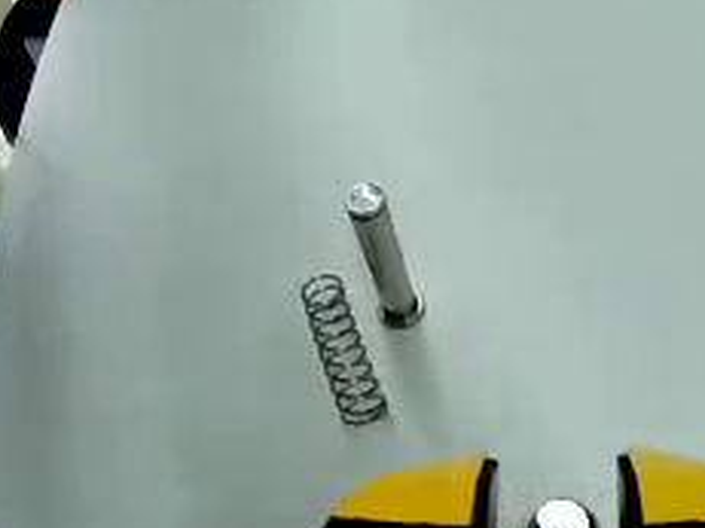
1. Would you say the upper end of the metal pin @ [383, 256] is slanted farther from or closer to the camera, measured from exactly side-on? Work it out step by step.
Ends: upper [360, 184]; lower [409, 327]
Axis, lower to upper (right, down, forward): x=-0.23, y=-0.57, z=-0.79
Result: closer to the camera
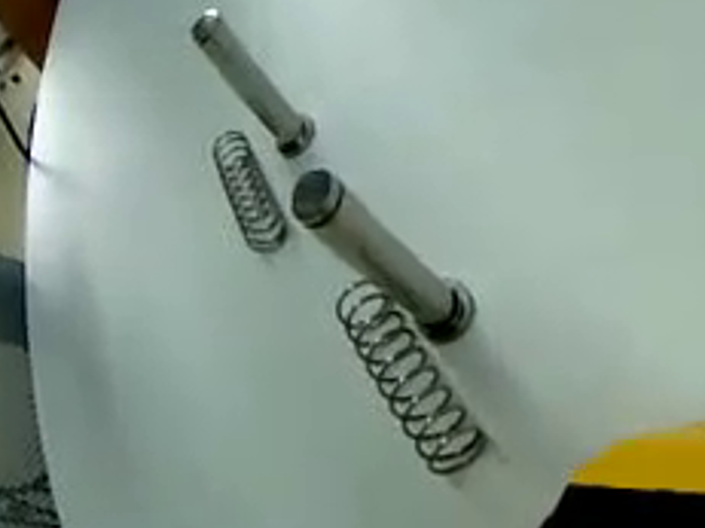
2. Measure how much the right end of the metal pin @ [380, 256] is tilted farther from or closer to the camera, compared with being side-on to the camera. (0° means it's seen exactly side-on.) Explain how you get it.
Ends: right [467, 328]; left [299, 179]
Axis, left to right (right, down, forward): x=0.55, y=0.42, z=0.72
Result: farther from the camera by 49 degrees
